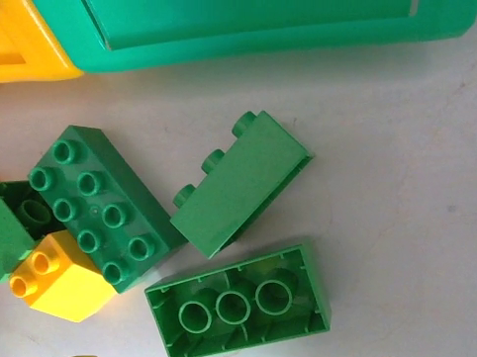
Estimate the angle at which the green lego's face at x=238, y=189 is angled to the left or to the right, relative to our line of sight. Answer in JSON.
{"direction": "left", "degrees": 14}
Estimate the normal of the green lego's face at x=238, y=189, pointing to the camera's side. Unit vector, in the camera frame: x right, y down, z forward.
[-0.25, 0.03, -0.97]
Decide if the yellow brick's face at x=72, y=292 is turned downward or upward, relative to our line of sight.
Down.
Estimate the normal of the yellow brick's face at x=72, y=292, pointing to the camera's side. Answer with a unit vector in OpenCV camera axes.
[0.32, 0.59, -0.74]
